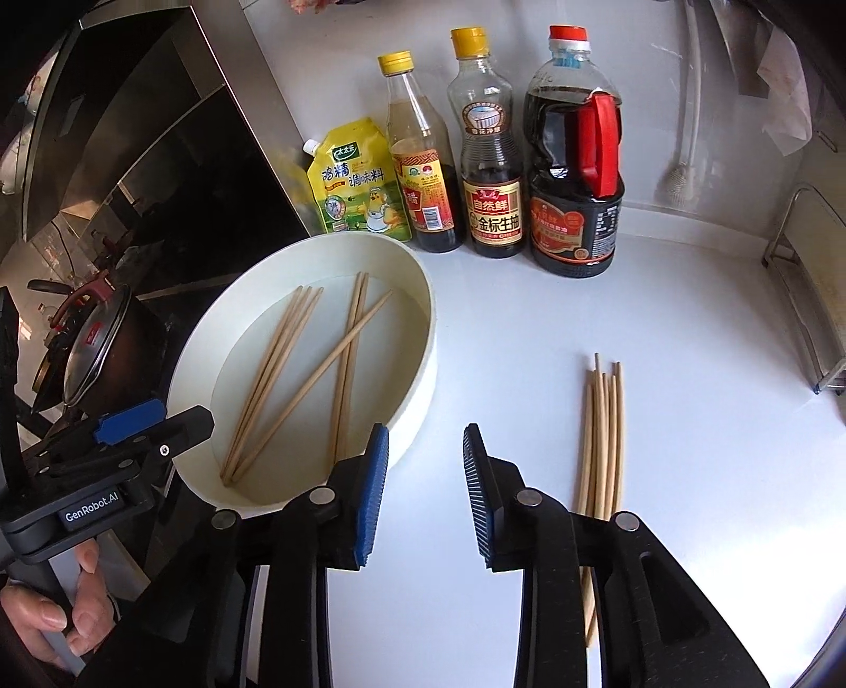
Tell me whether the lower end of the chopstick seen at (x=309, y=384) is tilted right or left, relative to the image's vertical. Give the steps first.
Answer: Ends: lower (x=233, y=481); upper (x=391, y=291)
Result: Left.
